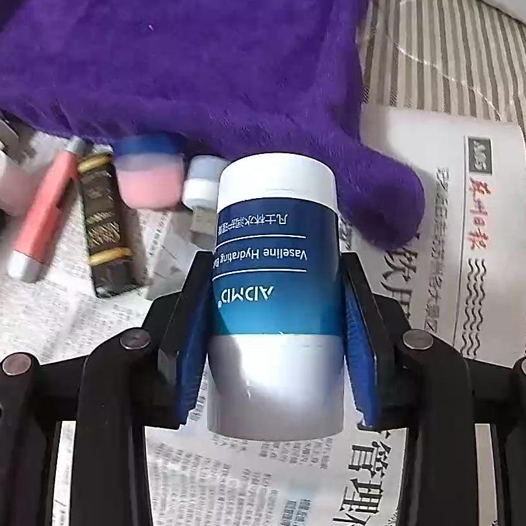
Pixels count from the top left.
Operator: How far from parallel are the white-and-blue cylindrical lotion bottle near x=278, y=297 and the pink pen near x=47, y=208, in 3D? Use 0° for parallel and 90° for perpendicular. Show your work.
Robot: Ends: upper x=273, y=153; lower x=284, y=440
Axis, lower to upper (right, down, forward): [-0.02, -0.97, 0.22]
Other ends: upper x=77, y=137; lower x=20, y=281
Other axis, lower to upper: [0.22, -0.95, 0.22]
Result: 14 deg.
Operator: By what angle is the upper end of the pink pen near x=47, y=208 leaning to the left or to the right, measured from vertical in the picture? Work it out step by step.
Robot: Ends: upper x=77, y=137; lower x=20, y=281
Result: 22 deg to the right.
